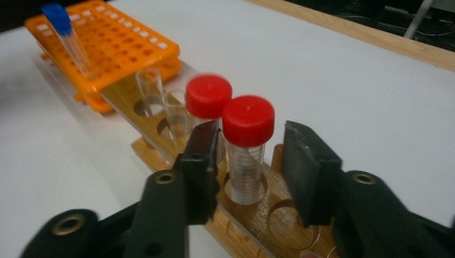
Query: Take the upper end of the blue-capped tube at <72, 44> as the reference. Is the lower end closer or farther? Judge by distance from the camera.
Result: farther
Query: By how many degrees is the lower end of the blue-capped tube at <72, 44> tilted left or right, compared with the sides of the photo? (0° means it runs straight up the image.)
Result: right by 28 degrees
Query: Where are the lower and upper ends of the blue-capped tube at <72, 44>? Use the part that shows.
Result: <91, 80> and <50, 3>
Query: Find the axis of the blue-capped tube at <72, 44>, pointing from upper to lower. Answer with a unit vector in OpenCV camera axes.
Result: (-0.02, 0.65, 0.76)
